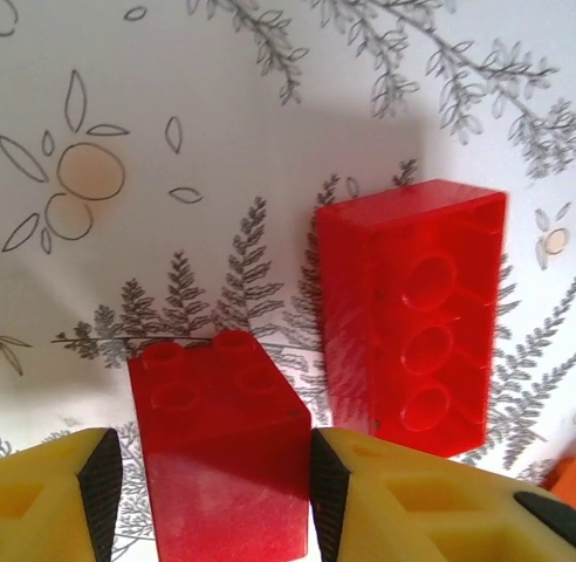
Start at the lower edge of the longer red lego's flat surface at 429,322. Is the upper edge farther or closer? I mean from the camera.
Closer.
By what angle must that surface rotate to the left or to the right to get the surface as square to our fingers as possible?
Turn it left by 13 deg.
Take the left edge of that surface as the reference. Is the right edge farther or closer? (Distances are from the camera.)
Farther.
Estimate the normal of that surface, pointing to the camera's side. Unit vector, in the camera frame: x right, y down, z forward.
[0.38, 0.36, -0.85]
